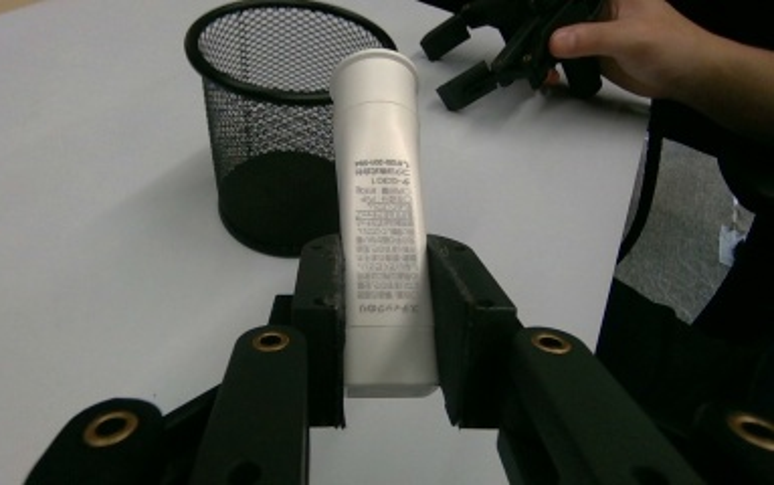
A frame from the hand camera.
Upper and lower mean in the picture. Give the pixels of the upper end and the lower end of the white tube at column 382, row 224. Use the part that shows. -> column 367, row 49 and column 395, row 396
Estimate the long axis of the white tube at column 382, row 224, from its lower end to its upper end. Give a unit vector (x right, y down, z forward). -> x=-0.08, y=-0.93, z=0.35
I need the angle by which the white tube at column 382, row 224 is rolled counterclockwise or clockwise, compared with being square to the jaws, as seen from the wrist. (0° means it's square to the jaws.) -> Counterclockwise by 4 degrees.
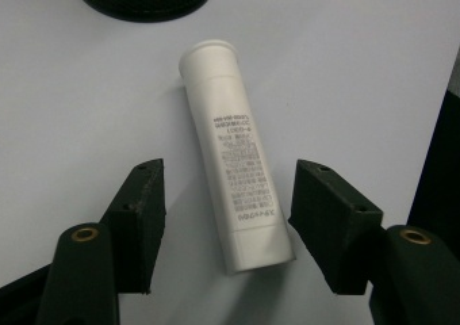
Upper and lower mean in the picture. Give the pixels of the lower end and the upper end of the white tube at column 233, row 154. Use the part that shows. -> column 262, row 266 and column 203, row 41
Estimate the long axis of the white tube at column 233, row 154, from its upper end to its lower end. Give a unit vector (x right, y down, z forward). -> x=0.22, y=0.89, z=-0.39
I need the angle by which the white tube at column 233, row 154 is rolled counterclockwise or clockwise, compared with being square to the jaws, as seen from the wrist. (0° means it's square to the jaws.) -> Counterclockwise by 15 degrees.
